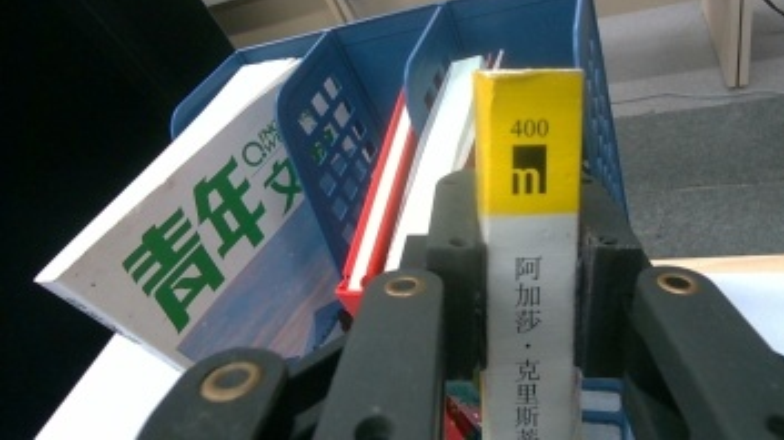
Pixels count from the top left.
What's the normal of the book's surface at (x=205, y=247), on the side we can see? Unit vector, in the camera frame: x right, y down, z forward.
x=0.73, y=0.09, z=-0.68
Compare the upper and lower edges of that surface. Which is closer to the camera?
upper
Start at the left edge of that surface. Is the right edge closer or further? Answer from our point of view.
further
